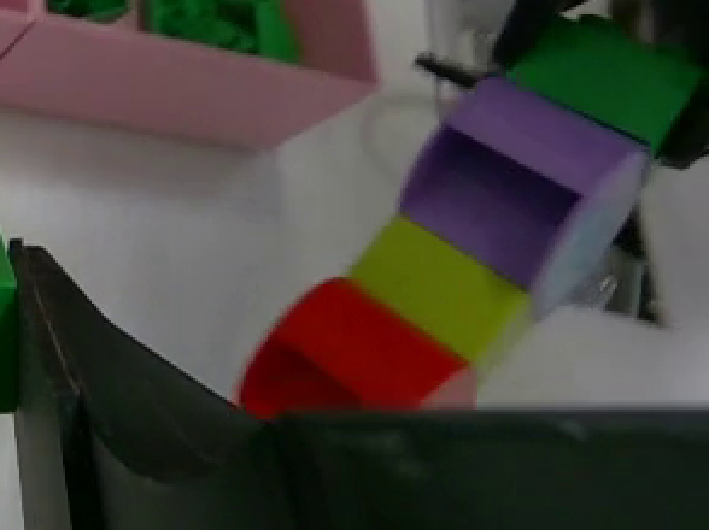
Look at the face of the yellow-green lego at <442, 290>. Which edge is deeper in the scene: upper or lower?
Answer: The upper edge
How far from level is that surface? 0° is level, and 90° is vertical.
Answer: 50°
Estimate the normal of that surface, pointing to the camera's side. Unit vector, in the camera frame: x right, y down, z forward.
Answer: x=-0.15, y=-0.23, z=-0.96
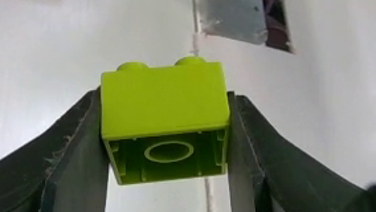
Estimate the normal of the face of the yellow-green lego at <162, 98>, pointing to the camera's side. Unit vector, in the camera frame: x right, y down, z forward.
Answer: x=-0.02, y=-0.47, z=-0.88
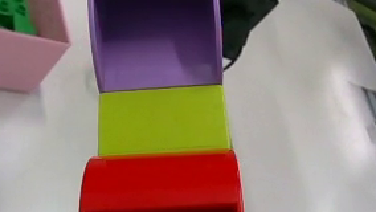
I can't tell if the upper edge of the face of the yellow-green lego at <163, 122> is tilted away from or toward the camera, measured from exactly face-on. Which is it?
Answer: Away from the camera
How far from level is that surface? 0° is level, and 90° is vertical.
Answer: 39°
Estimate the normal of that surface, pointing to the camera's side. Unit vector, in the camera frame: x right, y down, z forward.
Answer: x=0.00, y=-0.45, z=-0.89
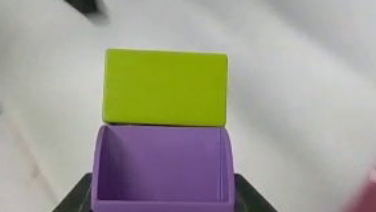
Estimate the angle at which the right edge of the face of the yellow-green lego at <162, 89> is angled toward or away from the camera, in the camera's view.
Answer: 2° away from the camera
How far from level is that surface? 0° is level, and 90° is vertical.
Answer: 41°
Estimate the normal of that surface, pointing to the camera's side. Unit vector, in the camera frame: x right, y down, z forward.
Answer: x=0.08, y=-0.20, z=-0.98
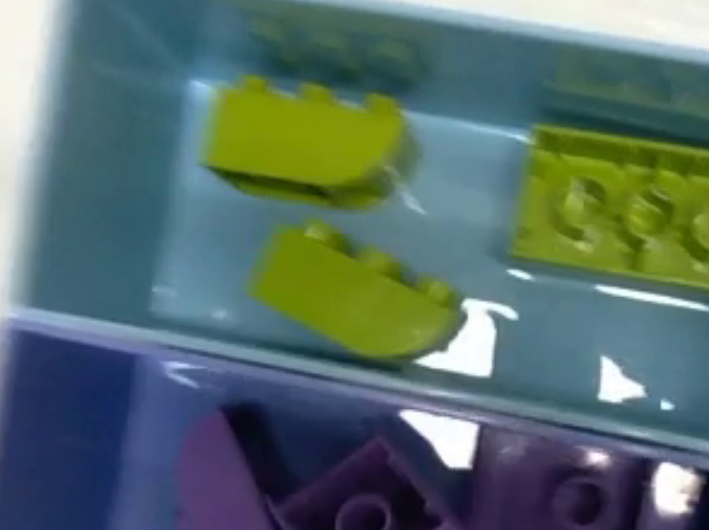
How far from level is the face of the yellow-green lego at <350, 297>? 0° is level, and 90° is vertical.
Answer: 1°
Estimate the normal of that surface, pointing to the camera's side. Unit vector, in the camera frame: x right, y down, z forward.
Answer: x=-0.21, y=-0.13, z=-0.97
